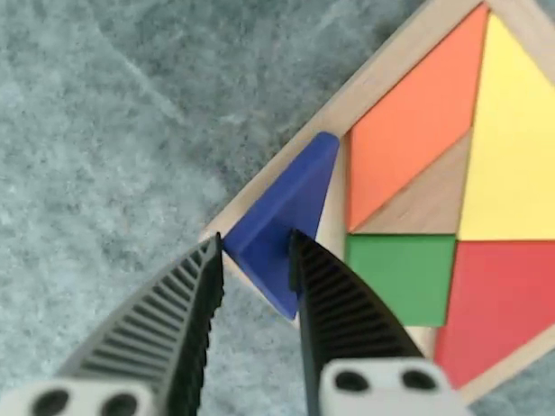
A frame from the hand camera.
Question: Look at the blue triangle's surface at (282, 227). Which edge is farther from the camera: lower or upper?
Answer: the lower edge

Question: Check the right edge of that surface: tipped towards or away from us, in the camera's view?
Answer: away from us

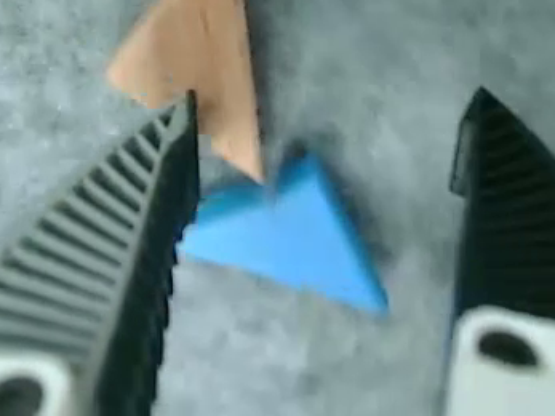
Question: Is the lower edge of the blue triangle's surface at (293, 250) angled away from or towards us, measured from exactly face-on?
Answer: away from us

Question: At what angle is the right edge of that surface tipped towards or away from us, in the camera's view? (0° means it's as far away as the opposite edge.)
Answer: 3° away from us

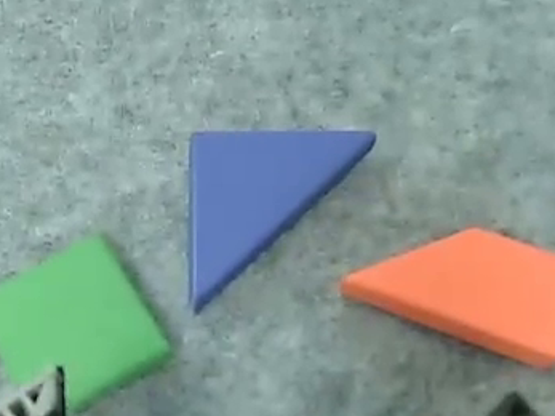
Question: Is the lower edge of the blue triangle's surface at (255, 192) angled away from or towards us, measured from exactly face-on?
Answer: towards us

